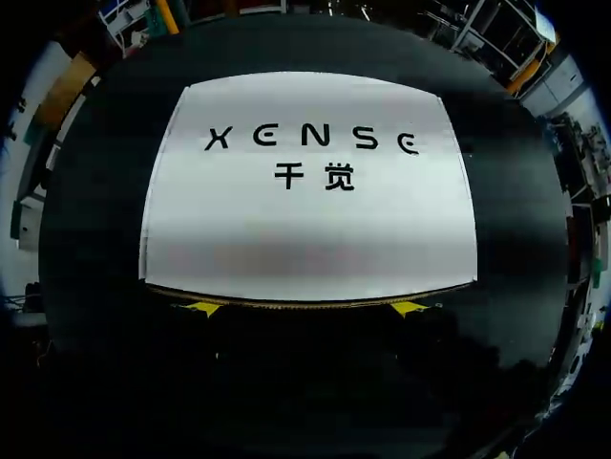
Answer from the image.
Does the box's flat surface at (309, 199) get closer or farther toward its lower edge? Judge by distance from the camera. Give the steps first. Normal (right, down, forward): x=0.04, y=-0.16, z=-0.99
Result: closer
